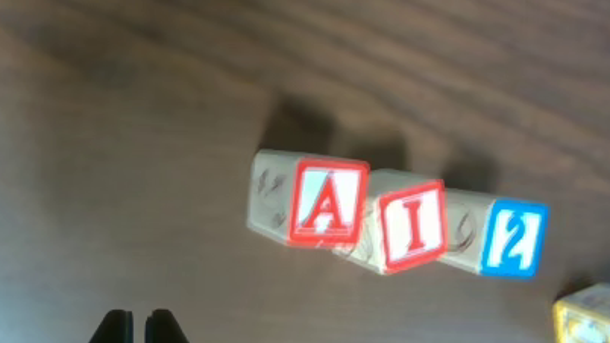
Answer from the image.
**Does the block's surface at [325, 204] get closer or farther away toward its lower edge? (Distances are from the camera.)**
farther away

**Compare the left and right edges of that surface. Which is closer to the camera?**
the left edge

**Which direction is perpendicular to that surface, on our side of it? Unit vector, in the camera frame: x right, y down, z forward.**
(0.53, 0.11, -0.84)

